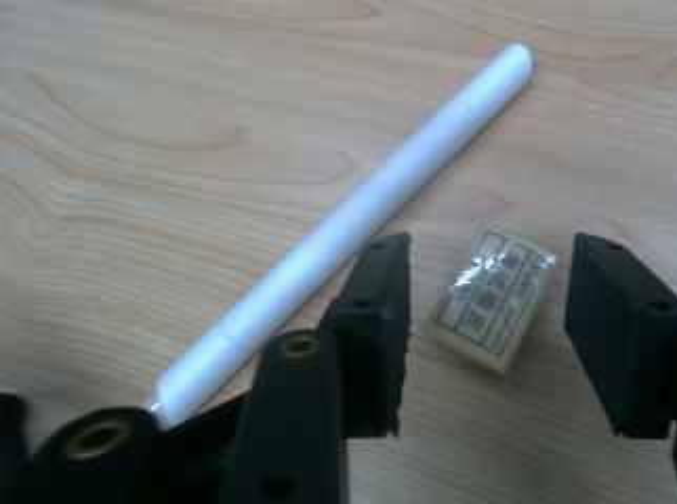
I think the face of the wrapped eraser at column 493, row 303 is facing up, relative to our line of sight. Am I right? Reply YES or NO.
YES
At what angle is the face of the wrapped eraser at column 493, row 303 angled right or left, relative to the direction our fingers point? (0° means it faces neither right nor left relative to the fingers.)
6° left
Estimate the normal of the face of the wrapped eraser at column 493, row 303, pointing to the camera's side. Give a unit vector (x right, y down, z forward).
(-0.28, -0.32, -0.91)
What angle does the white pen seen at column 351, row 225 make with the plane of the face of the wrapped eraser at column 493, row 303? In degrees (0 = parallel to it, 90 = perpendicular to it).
1°
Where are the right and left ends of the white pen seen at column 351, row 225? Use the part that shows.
column 532, row 54 and column 148, row 418
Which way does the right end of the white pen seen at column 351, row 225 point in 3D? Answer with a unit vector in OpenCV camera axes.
(0.71, -0.70, 0.03)
